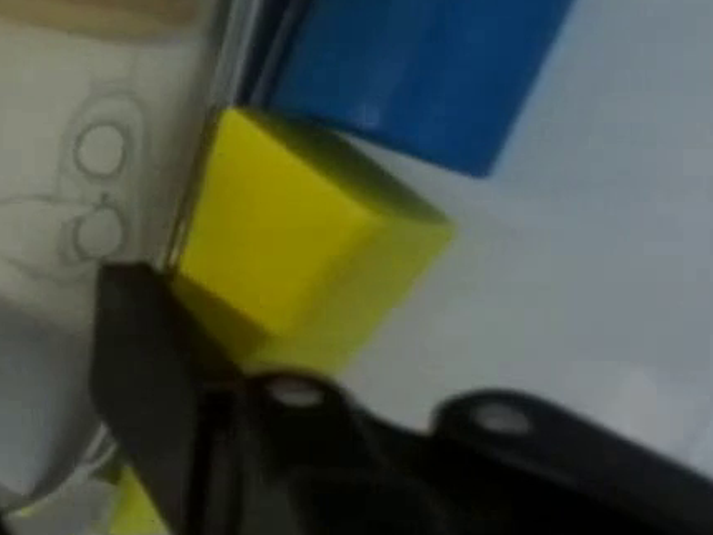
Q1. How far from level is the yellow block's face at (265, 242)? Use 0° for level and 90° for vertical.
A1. 65°

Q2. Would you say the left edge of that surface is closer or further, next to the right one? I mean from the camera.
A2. further

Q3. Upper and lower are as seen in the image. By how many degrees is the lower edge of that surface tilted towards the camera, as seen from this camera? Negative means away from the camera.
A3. 0

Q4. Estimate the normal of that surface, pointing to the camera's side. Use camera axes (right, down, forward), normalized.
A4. (-0.42, 0.02, -0.91)

